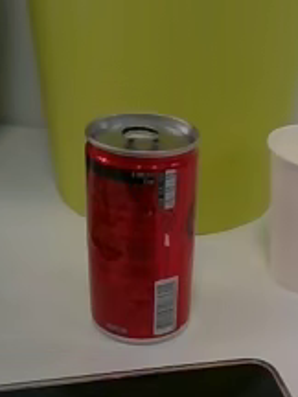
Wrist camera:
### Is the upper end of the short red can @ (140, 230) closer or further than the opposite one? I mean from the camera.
Closer

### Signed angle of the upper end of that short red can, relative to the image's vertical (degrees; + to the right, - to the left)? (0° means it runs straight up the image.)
-1

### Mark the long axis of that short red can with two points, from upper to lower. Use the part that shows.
(138, 114) and (142, 341)

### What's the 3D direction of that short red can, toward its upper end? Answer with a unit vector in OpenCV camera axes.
[0.00, -0.91, -0.42]

